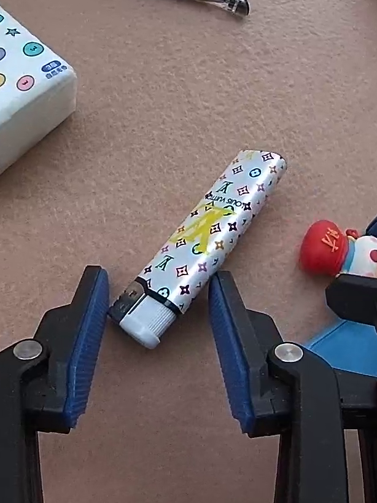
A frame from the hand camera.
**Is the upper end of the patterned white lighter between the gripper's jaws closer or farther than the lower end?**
farther

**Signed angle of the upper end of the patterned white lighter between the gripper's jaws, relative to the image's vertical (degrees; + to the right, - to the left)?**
38

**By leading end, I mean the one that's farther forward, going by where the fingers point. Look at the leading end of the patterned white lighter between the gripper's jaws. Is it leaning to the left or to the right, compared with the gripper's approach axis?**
right

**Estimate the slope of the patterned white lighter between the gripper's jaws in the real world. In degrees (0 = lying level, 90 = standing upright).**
3°

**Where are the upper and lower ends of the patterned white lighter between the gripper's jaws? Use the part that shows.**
(272, 149) and (128, 334)

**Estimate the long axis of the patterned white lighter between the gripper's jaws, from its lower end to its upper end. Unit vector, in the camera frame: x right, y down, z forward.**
(0.58, -0.74, 0.34)

